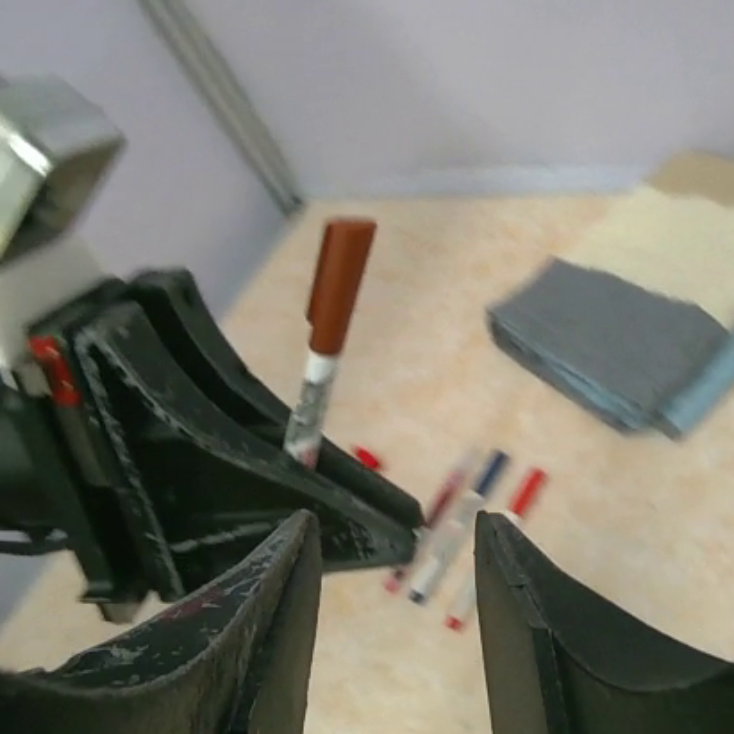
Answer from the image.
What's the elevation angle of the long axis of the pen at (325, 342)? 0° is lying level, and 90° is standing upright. 48°
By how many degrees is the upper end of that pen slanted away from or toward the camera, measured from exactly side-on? 28° toward the camera
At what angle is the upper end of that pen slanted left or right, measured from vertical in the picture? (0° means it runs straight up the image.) 12° right
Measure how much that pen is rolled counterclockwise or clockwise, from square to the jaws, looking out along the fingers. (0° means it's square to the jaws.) 14° clockwise
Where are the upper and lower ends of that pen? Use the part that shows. (351, 215) and (299, 465)
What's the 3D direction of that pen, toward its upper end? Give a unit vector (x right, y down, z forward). (0.21, -0.86, -0.47)
